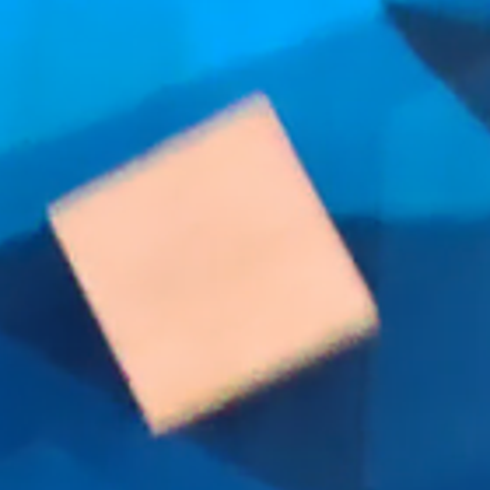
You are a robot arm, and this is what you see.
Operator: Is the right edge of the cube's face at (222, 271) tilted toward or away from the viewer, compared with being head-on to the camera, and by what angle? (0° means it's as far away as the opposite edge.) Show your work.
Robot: Normal (right, down, forward): x=-0.02, y=-0.07, z=-1.00
Result: 2° toward the viewer.
